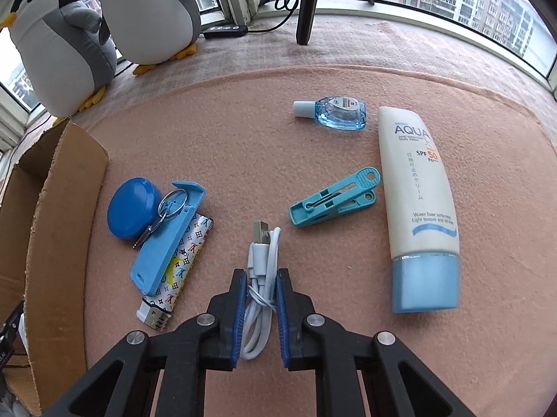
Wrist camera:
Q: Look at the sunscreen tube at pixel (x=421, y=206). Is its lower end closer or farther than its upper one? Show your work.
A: Ends: lower (x=424, y=312); upper (x=396, y=102)
Axis, upper to lower (right, down, forward): (-0.13, 0.91, -0.41)
Result: closer
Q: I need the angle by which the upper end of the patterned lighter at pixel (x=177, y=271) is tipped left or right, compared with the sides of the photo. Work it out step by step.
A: Ends: upper (x=206, y=216); lower (x=150, y=327)
Result: 26° right
